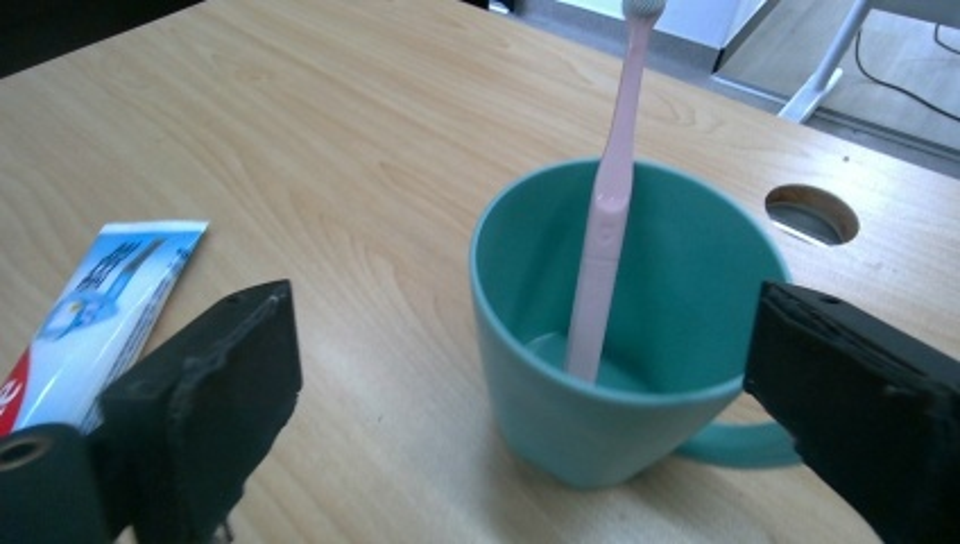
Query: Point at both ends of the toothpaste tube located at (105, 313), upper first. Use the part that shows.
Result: (171, 206) and (26, 441)
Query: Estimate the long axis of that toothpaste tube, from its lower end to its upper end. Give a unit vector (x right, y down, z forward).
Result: [-0.09, -0.68, 0.72]
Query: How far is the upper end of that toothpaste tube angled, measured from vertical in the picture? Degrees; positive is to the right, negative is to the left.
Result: 32
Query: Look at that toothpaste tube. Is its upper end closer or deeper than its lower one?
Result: deeper
